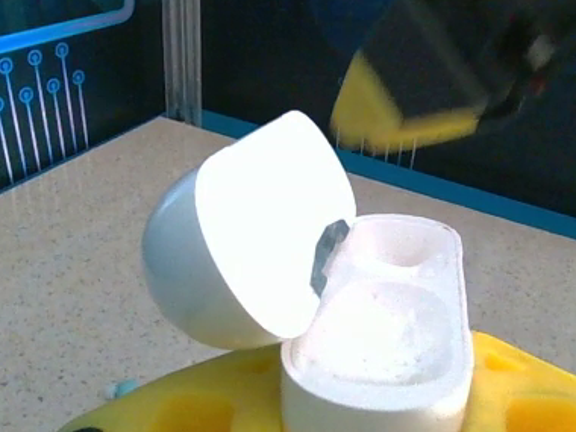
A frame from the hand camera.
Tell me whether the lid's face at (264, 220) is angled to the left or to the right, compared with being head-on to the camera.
To the right.
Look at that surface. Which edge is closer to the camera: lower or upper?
The lower edge.
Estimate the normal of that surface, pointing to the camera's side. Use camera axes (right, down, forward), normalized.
(0.76, -0.44, -0.48)
